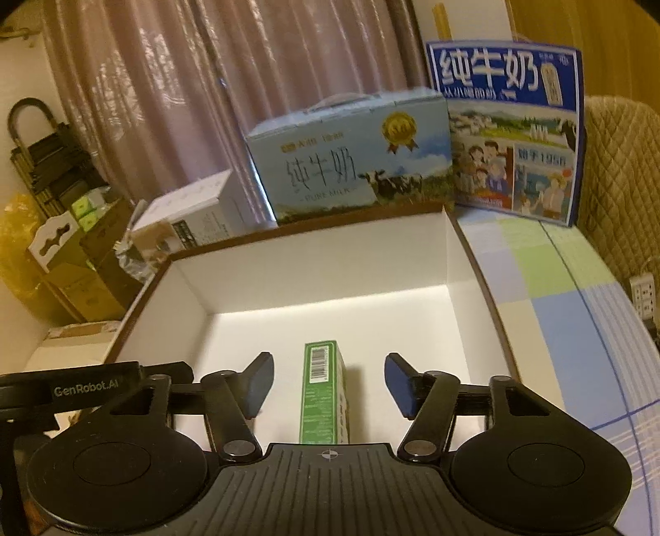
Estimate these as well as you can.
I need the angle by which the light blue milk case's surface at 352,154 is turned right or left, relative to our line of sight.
Right by 5 deg.
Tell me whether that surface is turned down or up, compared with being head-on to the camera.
Down.
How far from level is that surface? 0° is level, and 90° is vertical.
89 deg.
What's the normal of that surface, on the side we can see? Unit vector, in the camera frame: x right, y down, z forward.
(0.01, 0.62, -0.79)
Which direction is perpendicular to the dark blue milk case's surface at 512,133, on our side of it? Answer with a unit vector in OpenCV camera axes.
(-0.58, 0.60, -0.54)
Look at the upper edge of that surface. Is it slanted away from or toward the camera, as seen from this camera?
Toward.
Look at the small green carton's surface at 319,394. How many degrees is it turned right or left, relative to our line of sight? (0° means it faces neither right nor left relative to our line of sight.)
Left by 18 deg.
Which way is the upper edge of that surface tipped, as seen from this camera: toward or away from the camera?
Away.
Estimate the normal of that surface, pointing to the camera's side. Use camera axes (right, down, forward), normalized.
(-0.25, -0.76, -0.60)
